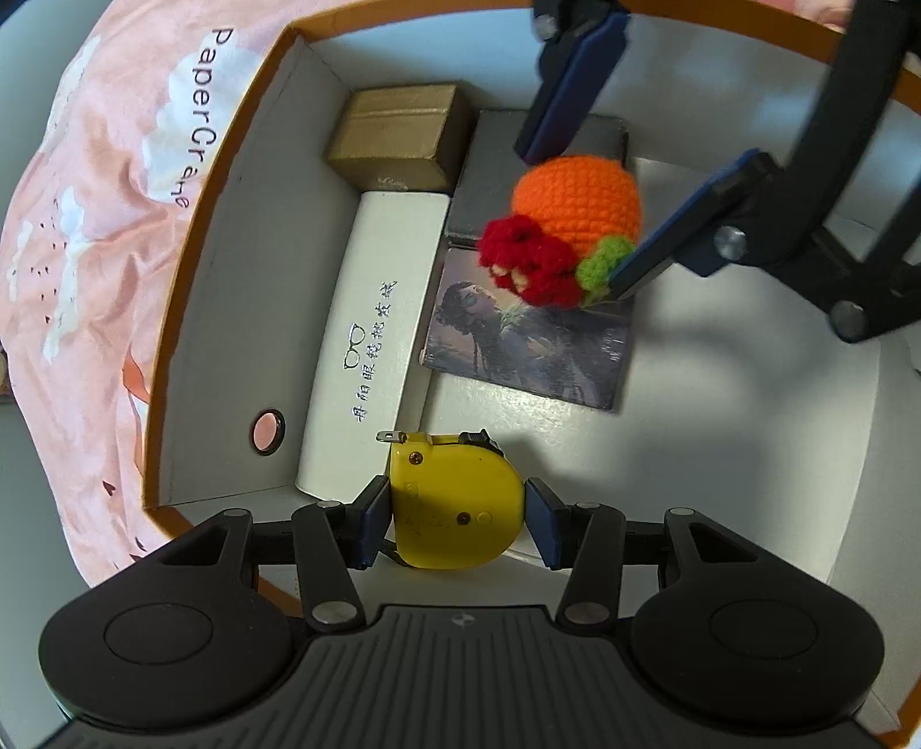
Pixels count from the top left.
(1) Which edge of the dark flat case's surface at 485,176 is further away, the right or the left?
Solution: Left
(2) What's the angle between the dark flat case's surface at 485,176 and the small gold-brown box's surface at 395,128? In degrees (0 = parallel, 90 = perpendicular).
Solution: 1 deg
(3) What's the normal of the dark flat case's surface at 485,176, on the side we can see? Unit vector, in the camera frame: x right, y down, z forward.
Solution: [-0.33, -0.02, -0.94]
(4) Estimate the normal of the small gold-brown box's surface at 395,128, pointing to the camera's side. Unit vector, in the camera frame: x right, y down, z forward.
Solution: [-0.33, -0.03, -0.94]
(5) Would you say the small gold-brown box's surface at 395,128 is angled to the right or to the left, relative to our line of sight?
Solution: Left
